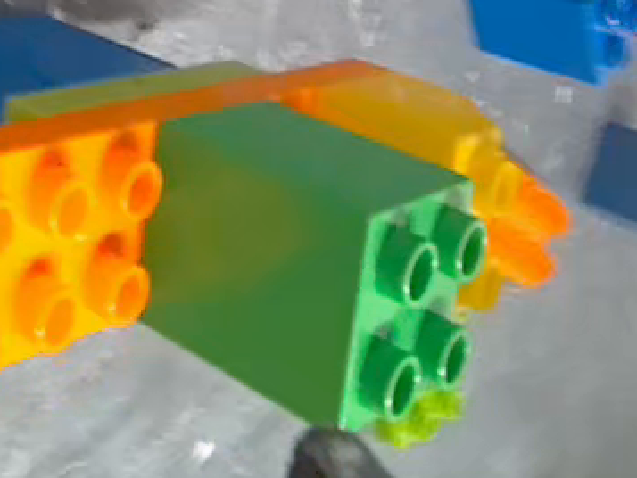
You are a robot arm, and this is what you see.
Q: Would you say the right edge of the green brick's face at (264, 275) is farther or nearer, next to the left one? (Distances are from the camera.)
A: Nearer.
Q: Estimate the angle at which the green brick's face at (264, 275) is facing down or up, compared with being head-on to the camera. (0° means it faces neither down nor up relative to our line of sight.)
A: Down by 14 deg.
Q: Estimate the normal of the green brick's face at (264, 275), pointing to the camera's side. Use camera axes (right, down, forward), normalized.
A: [-0.50, 0.19, -0.84]
